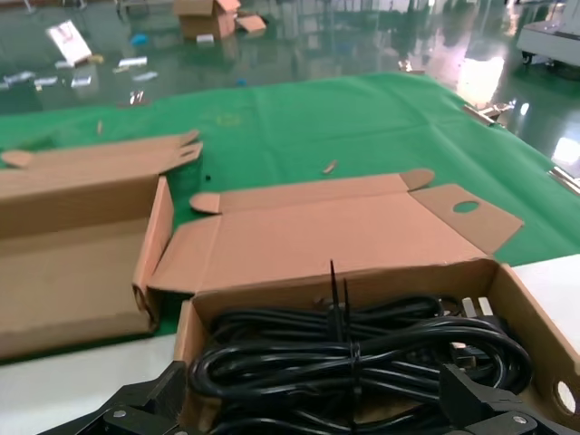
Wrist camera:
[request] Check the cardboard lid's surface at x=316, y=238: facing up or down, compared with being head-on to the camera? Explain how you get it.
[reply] Normal (right, down, forward): (-0.10, -0.92, -0.37)
Result: up
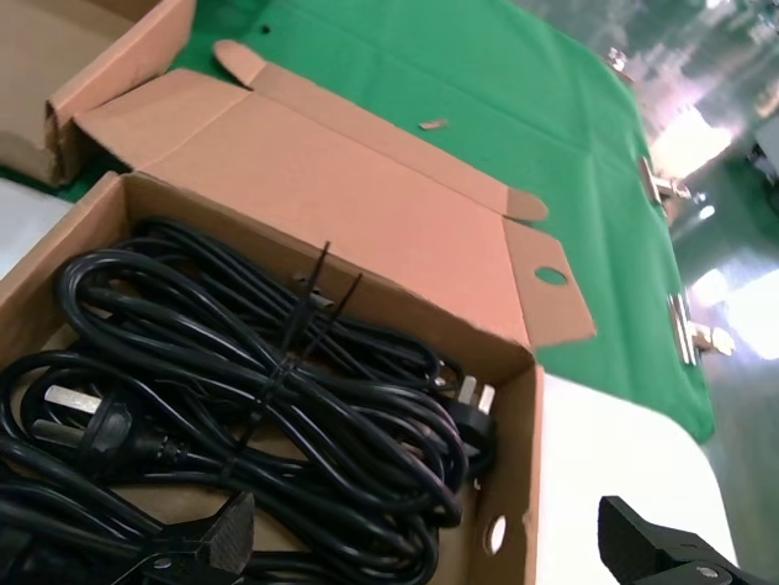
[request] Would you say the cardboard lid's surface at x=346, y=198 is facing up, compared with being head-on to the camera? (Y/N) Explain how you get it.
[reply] Normal (right, down, forward): (0.42, -0.72, -0.56)
Result: Y
